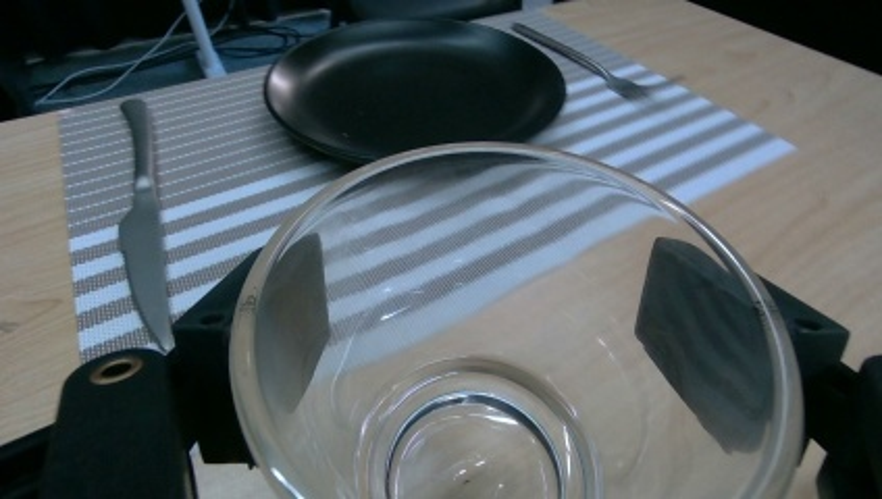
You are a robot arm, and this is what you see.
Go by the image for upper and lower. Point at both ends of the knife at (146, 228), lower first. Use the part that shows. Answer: (152, 353) and (140, 100)
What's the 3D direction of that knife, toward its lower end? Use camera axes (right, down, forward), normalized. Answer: x=0.41, y=0.70, z=-0.58
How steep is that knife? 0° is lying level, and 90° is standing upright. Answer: 2°
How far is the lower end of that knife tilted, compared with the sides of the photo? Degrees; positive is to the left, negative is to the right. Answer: -3
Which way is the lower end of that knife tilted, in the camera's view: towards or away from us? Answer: towards us
